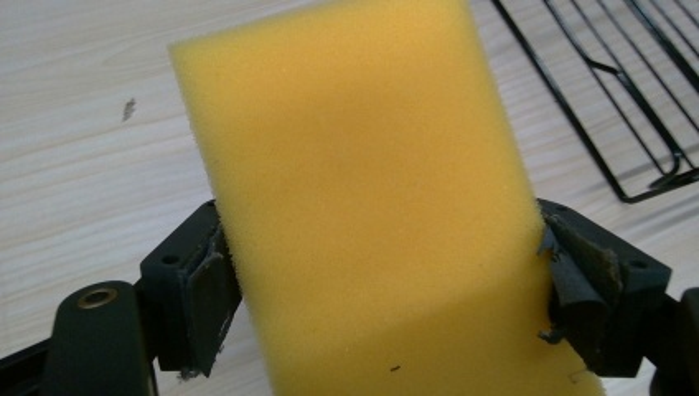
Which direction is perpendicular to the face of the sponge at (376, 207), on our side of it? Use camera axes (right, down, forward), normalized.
[0.07, -0.08, -0.99]
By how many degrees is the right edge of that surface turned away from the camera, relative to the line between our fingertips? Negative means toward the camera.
4
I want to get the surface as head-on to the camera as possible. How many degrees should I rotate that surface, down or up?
turn it 3° down
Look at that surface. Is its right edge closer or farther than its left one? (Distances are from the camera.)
farther
